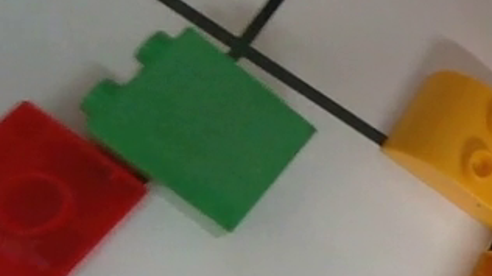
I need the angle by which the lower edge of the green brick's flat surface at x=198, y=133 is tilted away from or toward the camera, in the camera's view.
toward by 10 degrees
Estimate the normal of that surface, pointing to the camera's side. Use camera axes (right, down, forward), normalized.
(0.08, -0.17, -0.98)
